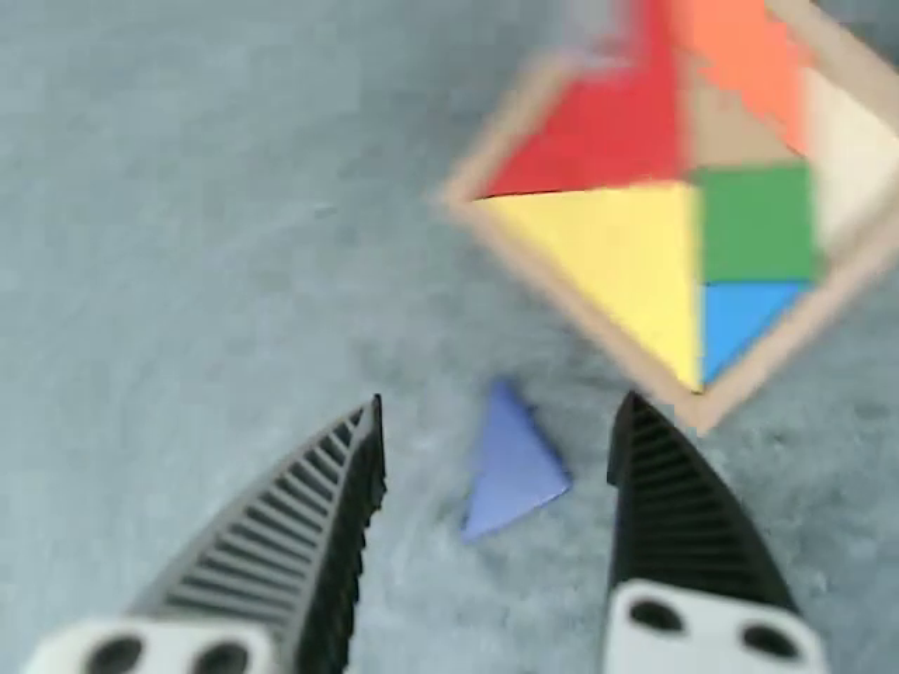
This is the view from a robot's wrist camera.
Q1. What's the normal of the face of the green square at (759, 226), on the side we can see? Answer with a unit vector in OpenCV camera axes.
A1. (-0.22, 0.12, -0.97)

